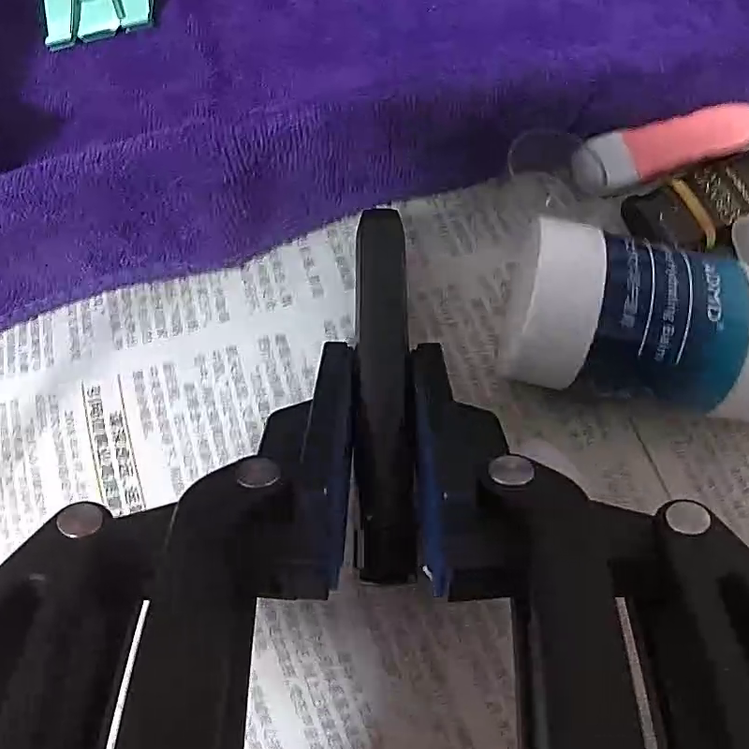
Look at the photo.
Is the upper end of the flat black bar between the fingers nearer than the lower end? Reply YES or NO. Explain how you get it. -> Ends: upper 376,208; lower 388,584
Axis, lower to upper (right, down, forward): x=-0.03, y=-0.97, z=0.22
Result: NO
